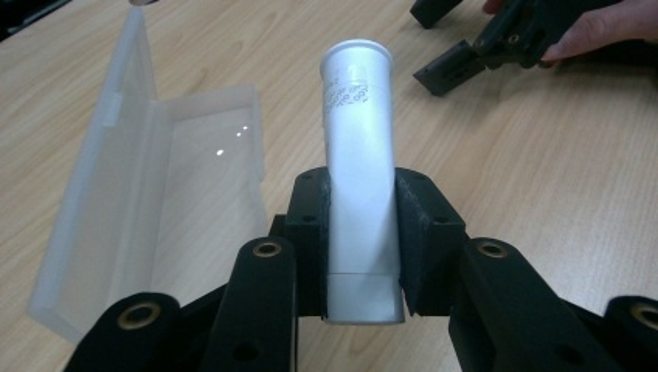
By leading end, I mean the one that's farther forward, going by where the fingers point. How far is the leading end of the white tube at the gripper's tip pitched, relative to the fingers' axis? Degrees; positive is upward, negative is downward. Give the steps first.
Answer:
Ends: upper (352, 39); lower (368, 323)
Axis, lower to upper (right, down, forward): (-0.02, -0.95, 0.33)
Fingers: (0.00, -0.30, 0.95)
Result: 53
